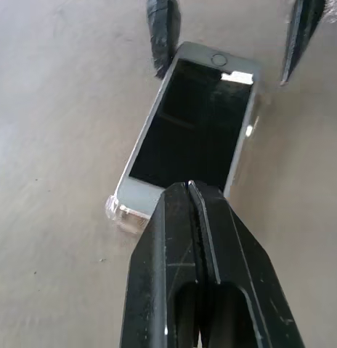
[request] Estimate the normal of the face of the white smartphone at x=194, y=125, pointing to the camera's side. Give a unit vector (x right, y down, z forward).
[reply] x=0.03, y=-0.39, z=-0.92
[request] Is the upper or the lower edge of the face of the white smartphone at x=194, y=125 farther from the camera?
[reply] upper
